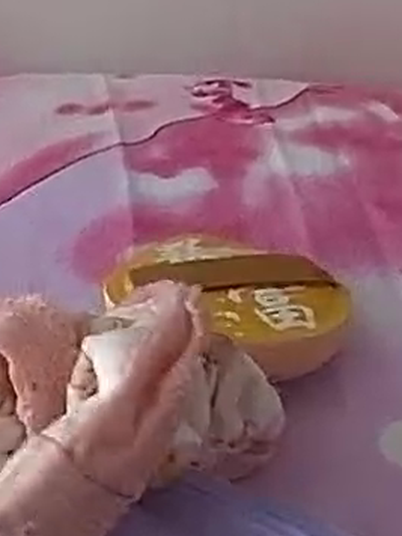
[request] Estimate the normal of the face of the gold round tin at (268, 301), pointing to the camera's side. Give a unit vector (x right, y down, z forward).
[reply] [0.25, -0.82, -0.51]
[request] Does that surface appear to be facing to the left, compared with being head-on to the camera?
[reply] No.
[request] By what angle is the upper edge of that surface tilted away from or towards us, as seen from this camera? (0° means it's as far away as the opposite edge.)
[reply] Away by 57 deg.
